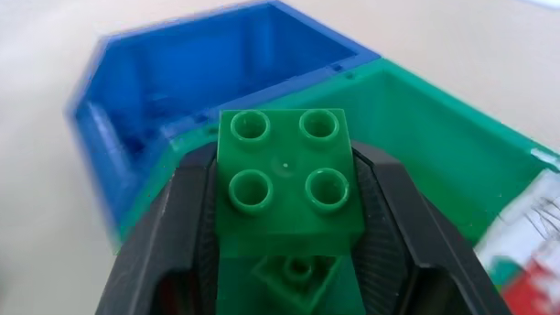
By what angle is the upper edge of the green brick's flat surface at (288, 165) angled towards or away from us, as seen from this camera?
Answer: 26° away from us
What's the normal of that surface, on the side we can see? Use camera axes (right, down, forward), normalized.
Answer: x=-0.01, y=-0.46, z=-0.89
